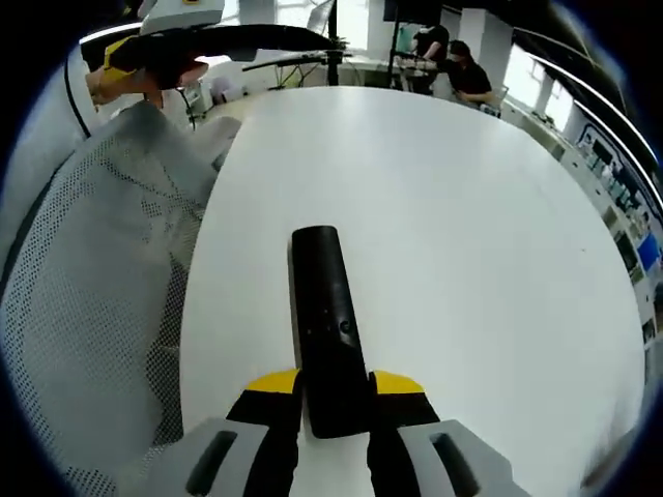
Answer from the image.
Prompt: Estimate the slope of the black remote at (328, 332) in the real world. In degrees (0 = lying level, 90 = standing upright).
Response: 0 degrees

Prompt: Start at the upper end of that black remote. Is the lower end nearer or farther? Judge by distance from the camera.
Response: nearer

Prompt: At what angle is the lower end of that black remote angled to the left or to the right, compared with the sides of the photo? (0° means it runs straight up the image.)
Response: 9 degrees right

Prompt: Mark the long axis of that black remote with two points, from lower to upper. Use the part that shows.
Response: (346, 436) and (313, 226)

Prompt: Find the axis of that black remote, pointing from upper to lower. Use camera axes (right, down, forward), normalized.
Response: [0.15, 0.80, -0.58]

